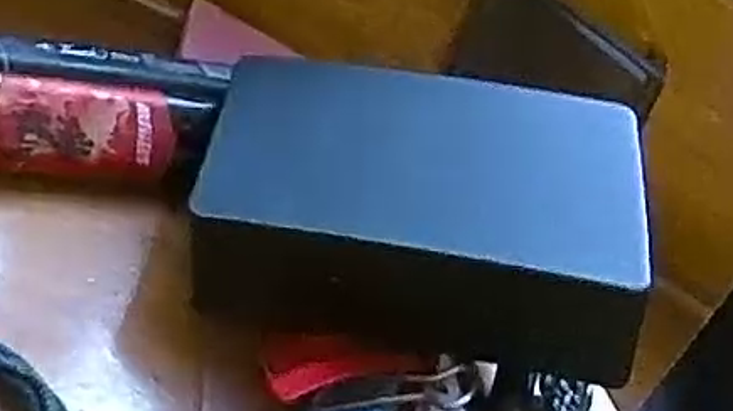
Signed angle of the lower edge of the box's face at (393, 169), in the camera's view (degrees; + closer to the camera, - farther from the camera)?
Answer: 53
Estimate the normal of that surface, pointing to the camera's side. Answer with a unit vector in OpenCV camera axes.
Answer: x=0.03, y=-0.78, z=-0.62
